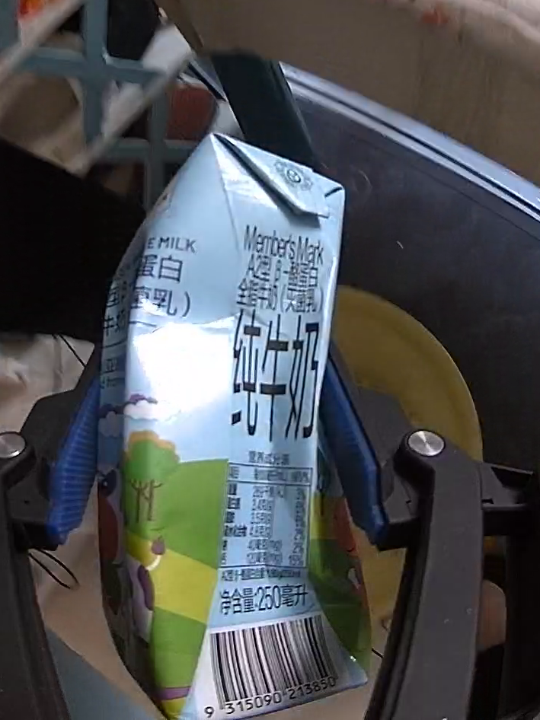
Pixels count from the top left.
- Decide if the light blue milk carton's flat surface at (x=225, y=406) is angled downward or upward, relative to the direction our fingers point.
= up
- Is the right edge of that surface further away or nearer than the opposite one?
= further away
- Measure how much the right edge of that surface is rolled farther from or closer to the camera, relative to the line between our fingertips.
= farther by 16°
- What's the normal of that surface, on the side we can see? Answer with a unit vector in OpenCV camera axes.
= (0.38, -0.11, -0.92)
